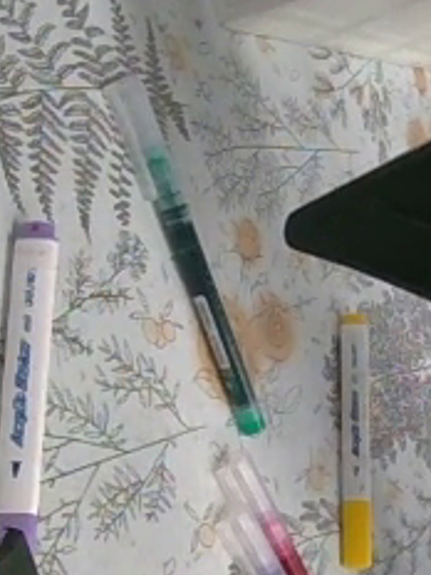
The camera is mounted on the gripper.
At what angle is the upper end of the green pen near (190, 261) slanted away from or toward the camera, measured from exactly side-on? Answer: 1 degree toward
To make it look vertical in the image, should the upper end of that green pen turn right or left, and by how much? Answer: Turn it 21 degrees right
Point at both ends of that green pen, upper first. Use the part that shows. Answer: (120, 79) and (257, 433)
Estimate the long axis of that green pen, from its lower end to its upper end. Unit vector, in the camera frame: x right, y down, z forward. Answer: (-0.35, -0.93, -0.05)
